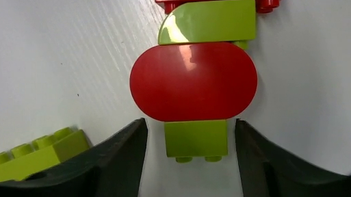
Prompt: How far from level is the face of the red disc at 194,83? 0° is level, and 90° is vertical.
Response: 2 deg

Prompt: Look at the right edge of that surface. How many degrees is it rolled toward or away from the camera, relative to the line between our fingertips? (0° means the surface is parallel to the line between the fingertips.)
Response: Toward by 3 deg

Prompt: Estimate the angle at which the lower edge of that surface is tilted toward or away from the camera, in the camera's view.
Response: Away by 5 deg

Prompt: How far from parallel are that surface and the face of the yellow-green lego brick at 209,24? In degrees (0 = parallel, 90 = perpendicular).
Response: 1 deg

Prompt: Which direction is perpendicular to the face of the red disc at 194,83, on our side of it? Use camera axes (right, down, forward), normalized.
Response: (-0.15, 0.15, -0.98)

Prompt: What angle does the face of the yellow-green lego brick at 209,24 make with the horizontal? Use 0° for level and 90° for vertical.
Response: 2 deg

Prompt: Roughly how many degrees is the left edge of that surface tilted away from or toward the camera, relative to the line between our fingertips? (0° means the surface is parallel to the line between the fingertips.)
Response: Away by 2 deg

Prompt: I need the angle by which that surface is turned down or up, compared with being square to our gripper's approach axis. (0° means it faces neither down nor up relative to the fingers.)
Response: Up by 41 deg

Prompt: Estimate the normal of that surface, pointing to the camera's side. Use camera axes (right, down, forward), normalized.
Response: (-0.13, 0.16, -0.98)

